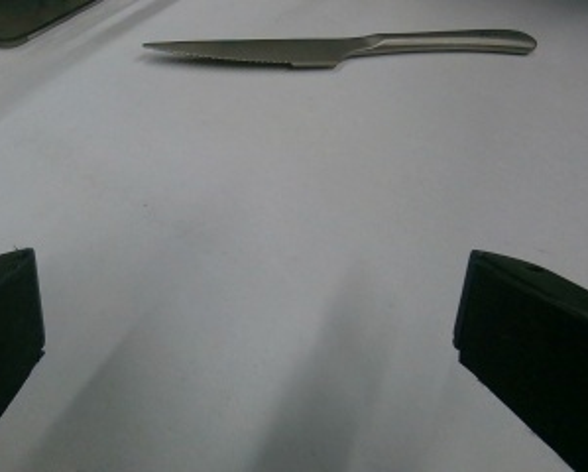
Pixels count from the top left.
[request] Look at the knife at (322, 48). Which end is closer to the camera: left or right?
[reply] The left end.
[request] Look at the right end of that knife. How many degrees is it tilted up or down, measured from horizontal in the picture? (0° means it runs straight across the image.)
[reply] Up by 3°.
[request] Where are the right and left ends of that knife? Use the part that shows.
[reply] (537, 38) and (145, 57)
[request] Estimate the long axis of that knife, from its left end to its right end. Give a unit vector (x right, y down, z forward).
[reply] (0.88, -0.16, 0.44)
